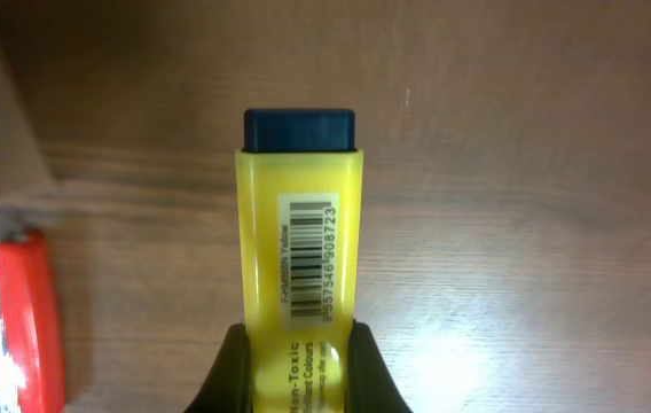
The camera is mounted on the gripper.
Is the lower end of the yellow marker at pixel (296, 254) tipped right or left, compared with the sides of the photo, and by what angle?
0 degrees
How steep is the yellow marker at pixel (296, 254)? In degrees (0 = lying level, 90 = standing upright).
4 degrees
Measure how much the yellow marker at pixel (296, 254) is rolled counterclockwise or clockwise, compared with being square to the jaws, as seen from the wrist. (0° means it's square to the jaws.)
0 degrees
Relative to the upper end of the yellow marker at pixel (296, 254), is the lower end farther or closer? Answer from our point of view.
Farther
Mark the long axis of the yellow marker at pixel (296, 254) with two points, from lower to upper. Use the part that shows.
(295, 412) and (298, 110)
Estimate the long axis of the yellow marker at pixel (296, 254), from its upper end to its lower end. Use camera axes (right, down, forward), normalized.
x=-0.03, y=0.97, z=0.25
